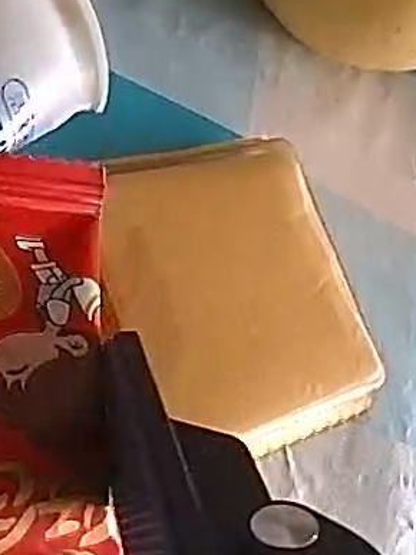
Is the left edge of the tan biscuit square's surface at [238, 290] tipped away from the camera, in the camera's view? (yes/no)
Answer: No
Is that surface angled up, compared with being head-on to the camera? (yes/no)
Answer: Yes
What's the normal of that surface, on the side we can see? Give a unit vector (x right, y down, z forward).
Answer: x=0.55, y=-0.35, z=-0.76
